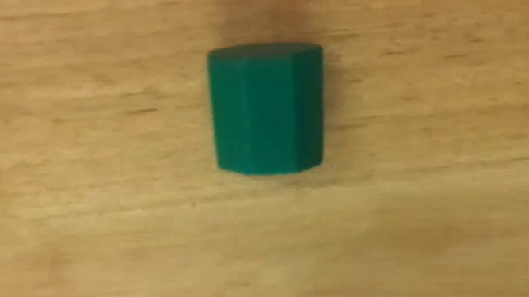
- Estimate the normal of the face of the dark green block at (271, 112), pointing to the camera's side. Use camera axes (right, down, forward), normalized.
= (0.06, 0.20, -0.98)
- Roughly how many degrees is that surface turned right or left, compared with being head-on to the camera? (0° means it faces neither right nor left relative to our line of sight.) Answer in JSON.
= {"direction": "right", "degrees": 4}
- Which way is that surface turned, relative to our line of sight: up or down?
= down
